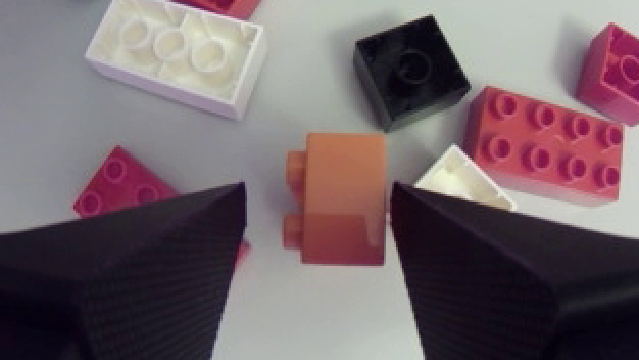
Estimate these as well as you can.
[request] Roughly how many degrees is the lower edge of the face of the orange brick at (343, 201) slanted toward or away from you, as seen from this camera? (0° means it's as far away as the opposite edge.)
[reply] 3° toward
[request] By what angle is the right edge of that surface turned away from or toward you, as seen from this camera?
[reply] 5° away
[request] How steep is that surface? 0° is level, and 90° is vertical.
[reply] 4°
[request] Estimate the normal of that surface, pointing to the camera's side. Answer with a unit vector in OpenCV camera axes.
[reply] (0.03, -0.10, -0.99)
